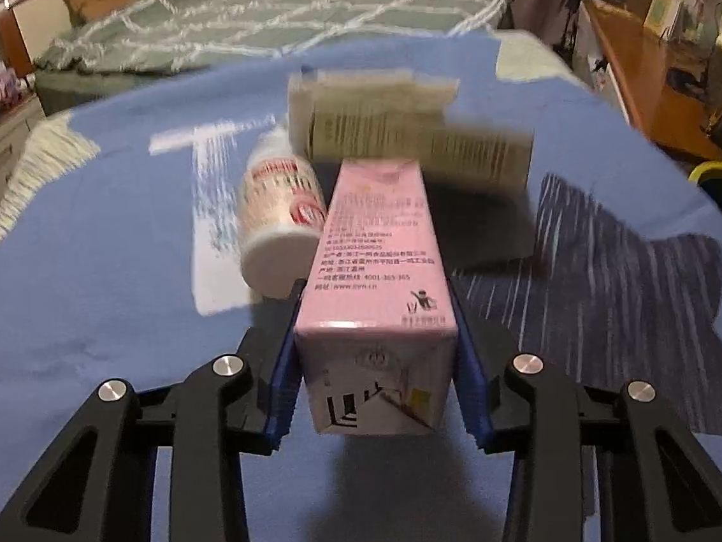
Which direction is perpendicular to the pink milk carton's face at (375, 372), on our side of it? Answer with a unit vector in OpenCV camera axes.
(-0.06, 0.41, -0.91)
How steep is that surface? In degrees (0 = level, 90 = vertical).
62°
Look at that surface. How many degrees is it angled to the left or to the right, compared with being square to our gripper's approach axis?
2° to the left
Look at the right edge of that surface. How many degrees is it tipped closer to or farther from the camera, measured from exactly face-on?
2° closer to the camera
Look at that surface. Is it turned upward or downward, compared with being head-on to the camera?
downward
